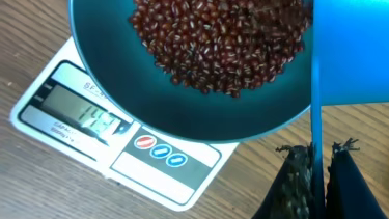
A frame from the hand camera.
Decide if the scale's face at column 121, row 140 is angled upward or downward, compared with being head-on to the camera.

downward

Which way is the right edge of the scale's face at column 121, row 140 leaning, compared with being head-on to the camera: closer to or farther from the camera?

closer to the camera

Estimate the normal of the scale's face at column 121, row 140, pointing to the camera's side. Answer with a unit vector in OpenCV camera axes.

x=-0.12, y=0.27, z=-0.95

